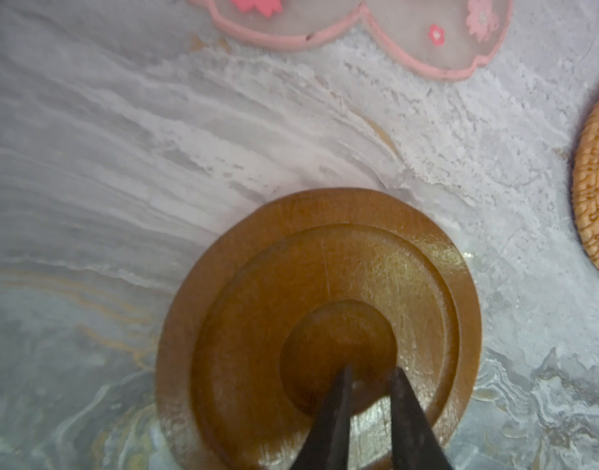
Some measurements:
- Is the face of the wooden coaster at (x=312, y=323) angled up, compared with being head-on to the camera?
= no
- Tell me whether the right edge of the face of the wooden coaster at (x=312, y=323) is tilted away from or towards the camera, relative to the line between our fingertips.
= away
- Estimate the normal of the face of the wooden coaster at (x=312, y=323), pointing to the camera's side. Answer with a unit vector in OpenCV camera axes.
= (-0.02, 0.13, -0.99)
